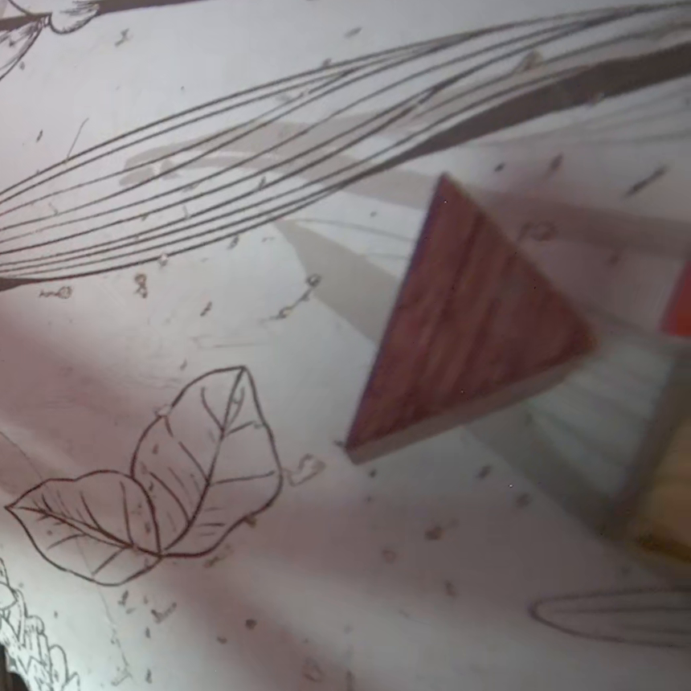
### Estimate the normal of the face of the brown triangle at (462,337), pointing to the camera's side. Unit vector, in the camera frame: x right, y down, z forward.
x=0.07, y=-0.23, z=-0.97

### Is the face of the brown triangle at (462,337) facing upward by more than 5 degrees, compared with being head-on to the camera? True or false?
True

